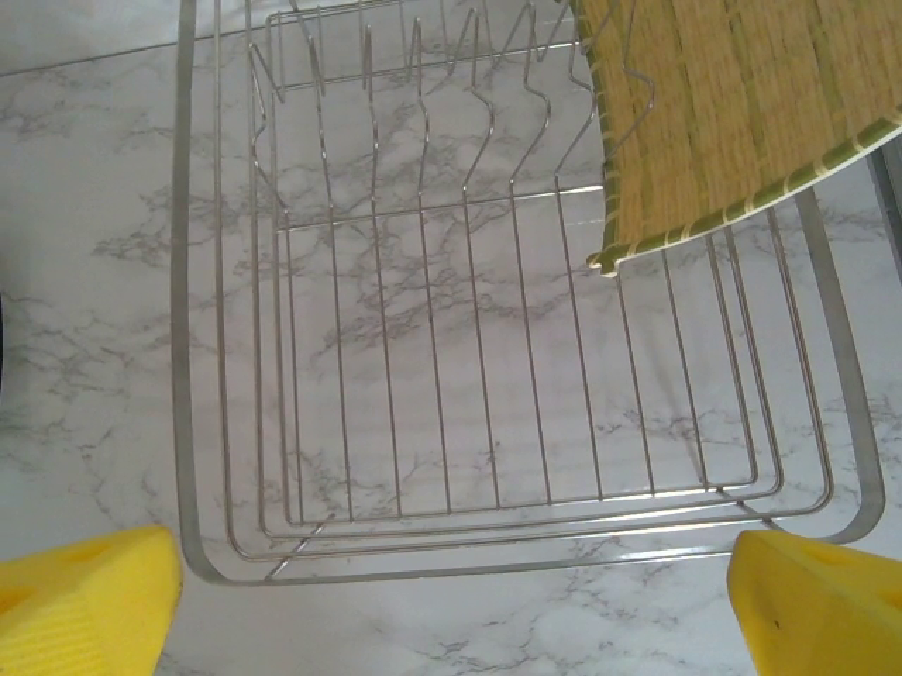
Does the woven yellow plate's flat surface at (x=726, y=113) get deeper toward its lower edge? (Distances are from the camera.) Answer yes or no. No
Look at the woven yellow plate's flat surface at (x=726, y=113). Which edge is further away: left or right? Left
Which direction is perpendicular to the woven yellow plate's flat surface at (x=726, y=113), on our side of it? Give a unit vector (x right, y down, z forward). (-0.90, -0.08, -0.42)
